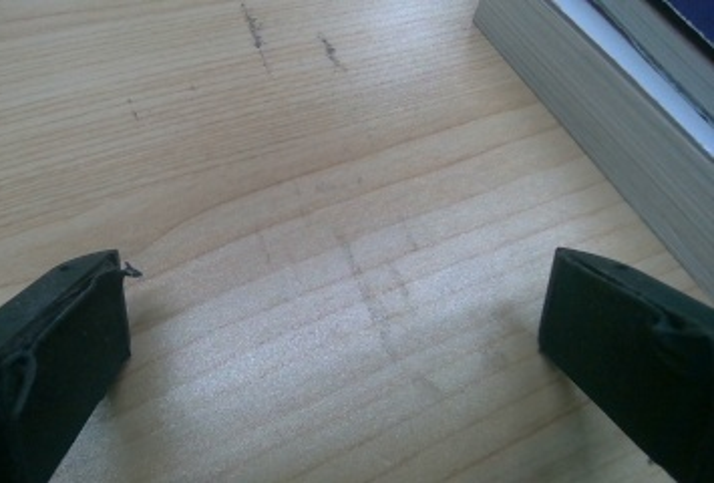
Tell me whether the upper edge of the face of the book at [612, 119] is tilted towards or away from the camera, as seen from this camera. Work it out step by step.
Normal (right, down, forward): (-0.90, 0.31, -0.32)
Result: towards
